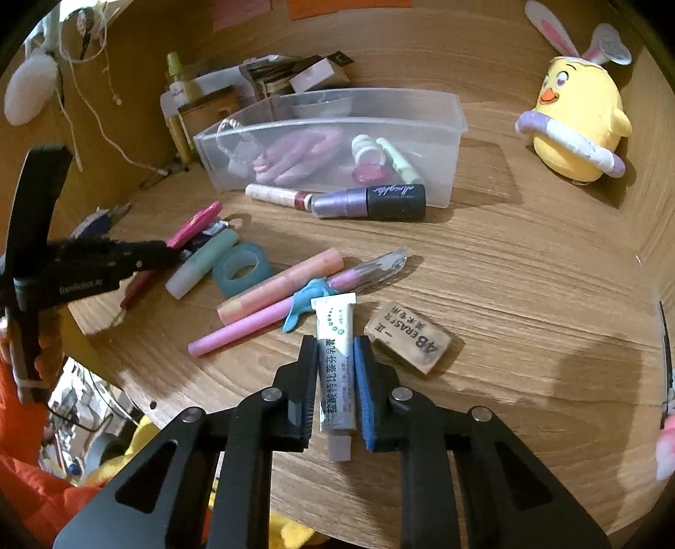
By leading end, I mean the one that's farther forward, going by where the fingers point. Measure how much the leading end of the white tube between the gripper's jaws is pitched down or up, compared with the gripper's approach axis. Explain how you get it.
Ends: upper (x=334, y=293); lower (x=339, y=461)
Axis, lower to upper (right, down, forward): (-0.03, -0.82, 0.57)
Fingers: (-0.02, -0.24, 0.97)
Result: 41° up
